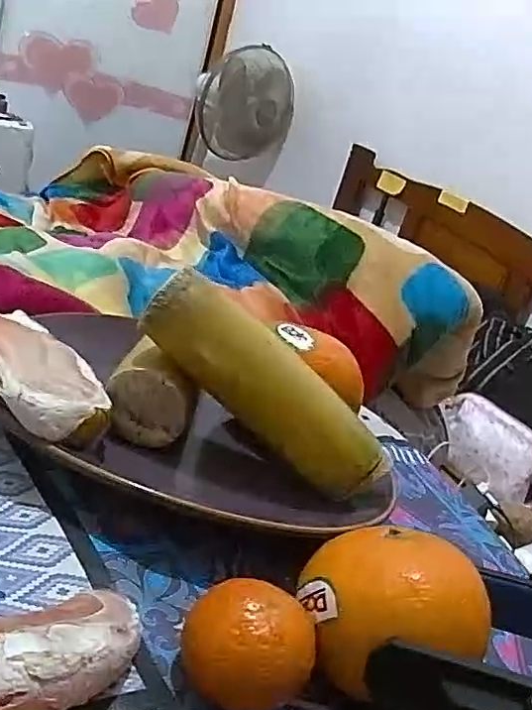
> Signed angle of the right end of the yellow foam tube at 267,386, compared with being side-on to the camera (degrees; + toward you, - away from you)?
-2
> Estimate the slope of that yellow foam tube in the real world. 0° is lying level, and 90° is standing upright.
19°
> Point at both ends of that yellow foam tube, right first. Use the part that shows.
369,489 and 156,293
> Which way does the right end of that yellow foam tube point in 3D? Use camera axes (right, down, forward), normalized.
(0.75, 0.66, 0.01)
